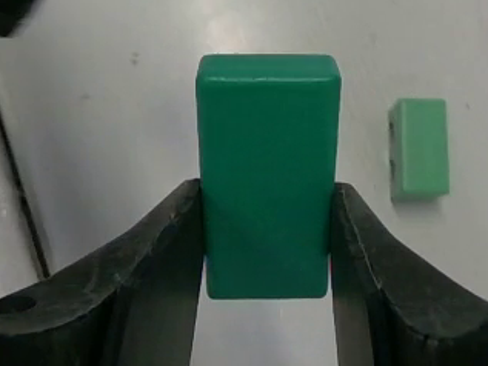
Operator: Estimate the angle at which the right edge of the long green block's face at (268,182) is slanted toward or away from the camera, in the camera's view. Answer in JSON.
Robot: {"direction": "toward", "degrees": 2}
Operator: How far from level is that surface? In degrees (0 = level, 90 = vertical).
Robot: 34°
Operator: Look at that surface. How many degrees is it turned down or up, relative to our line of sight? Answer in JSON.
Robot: {"direction": "down", "degrees": 26}
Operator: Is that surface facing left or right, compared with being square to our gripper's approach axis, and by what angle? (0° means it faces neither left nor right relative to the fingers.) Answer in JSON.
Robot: {"direction": "right", "degrees": 1}
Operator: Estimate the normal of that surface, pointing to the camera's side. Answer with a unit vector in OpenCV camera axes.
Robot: x=-0.06, y=0.45, z=-0.89
